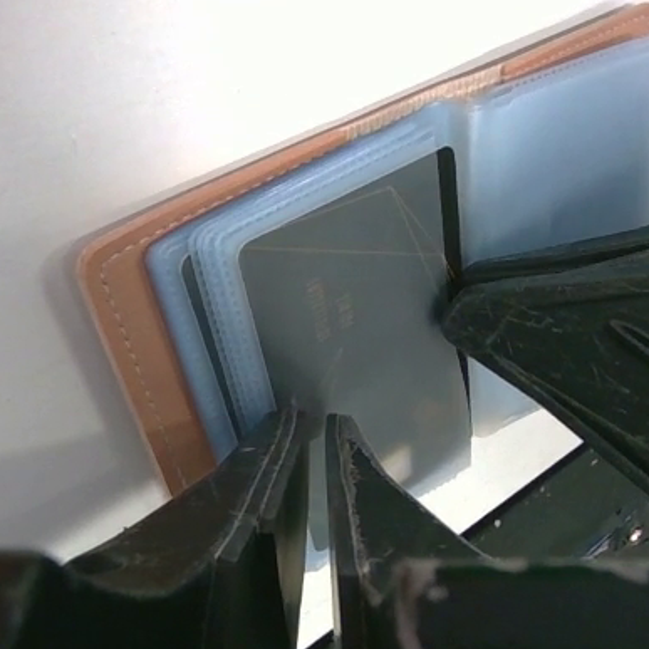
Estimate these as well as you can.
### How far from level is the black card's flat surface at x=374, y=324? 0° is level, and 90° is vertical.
3 degrees

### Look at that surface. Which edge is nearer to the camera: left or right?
left

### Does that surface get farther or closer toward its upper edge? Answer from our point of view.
closer

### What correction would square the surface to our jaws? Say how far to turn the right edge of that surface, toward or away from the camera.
turn it toward the camera by 36 degrees

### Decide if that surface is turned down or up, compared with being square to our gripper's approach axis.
up

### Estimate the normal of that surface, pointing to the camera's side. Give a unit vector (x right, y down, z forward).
[0.56, 0.37, -0.74]

